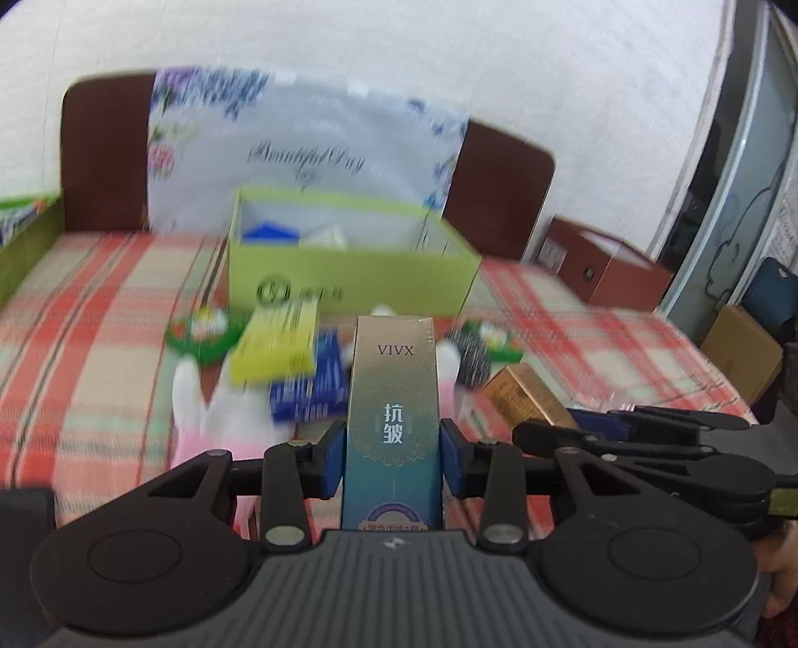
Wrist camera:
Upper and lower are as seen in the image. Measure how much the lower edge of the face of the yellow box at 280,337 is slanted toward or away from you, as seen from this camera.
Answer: Toward by 67°
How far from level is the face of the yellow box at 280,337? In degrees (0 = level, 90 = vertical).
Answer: 22°
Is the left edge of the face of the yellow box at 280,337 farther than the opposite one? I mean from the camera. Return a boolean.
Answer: True
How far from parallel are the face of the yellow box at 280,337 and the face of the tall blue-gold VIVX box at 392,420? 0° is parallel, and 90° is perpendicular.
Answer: 25°
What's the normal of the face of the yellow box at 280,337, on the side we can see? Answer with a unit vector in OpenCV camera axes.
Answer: x=-0.07, y=-0.92, z=-0.39
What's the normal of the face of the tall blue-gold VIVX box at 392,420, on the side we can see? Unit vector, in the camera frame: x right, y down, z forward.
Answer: x=0.02, y=-0.68, z=-0.73
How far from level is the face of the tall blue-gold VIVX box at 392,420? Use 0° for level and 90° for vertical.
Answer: 18°
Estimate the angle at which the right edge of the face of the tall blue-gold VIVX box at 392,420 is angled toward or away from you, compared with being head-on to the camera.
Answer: Away by 1°
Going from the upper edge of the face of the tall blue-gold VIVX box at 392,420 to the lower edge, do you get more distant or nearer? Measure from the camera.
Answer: Nearer
